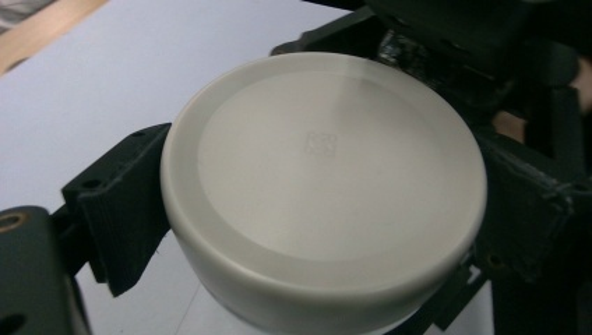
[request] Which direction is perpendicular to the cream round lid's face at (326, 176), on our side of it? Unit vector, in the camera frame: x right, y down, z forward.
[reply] [0.02, -0.55, -0.84]
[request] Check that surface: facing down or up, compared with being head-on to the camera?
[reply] up
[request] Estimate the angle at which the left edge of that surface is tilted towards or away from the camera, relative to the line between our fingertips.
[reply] towards the camera by 1 degree
